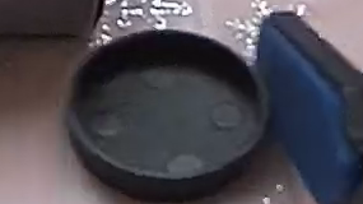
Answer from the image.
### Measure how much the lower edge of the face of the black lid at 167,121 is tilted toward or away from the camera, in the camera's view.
40 degrees toward the camera

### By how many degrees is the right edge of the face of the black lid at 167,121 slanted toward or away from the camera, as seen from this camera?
3 degrees toward the camera

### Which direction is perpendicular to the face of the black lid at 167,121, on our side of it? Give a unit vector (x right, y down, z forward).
(-0.03, -0.66, -0.75)

